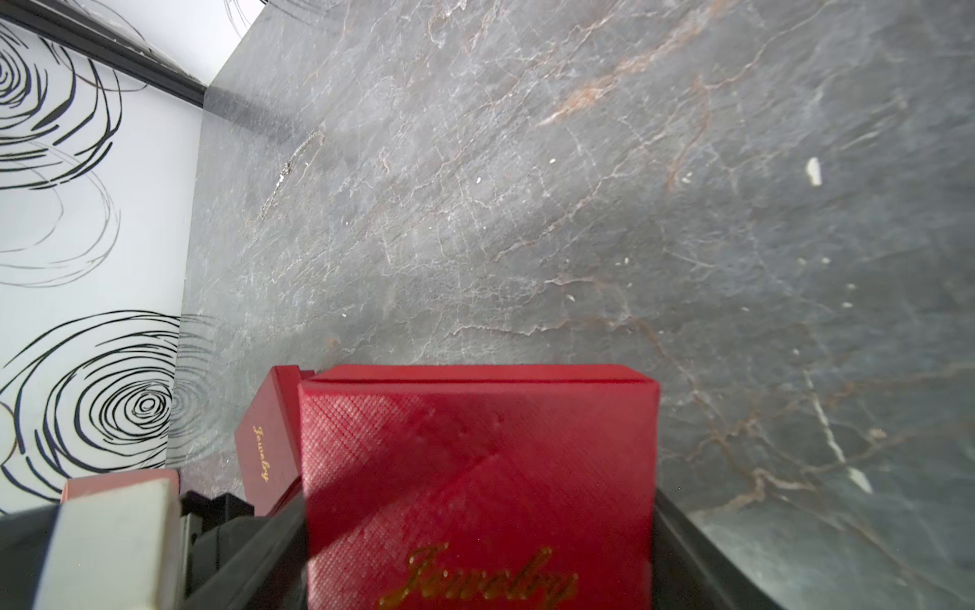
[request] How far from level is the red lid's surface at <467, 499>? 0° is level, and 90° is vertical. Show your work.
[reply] Normal (right, down, forward): (0.01, -0.03, -1.00)
Up: (-0.58, -0.10, -0.81)
Result: 37 deg
